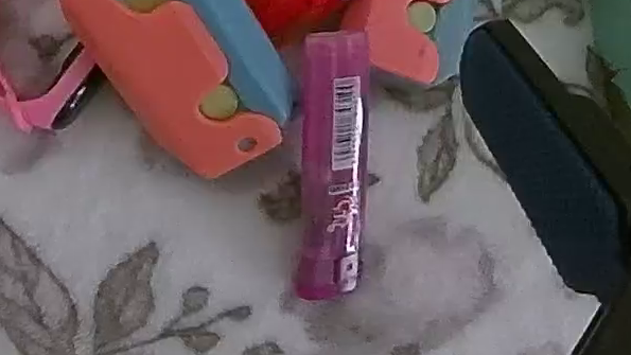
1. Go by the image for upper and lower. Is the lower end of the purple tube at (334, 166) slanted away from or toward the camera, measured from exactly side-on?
away from the camera
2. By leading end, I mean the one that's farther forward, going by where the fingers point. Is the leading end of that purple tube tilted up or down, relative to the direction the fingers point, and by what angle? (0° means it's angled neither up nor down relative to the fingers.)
62 degrees up
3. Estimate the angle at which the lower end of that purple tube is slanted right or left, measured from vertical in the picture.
1 degree left
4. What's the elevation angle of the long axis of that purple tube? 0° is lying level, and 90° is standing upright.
17 degrees
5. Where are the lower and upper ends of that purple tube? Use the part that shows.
(328, 300) and (335, 31)
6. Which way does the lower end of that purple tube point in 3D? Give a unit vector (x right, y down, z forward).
(0.00, 0.95, 0.31)
